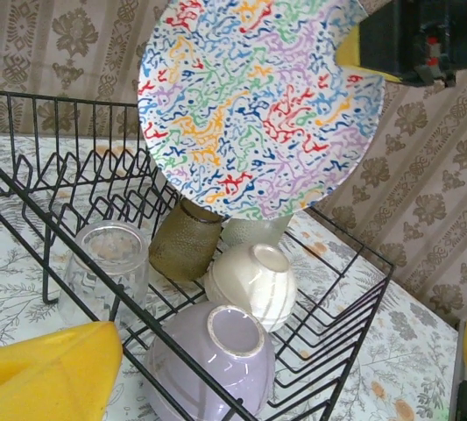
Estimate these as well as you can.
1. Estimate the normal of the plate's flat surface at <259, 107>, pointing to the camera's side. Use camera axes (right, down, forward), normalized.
(-0.37, 0.08, -0.93)
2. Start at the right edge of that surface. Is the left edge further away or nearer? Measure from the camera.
further away
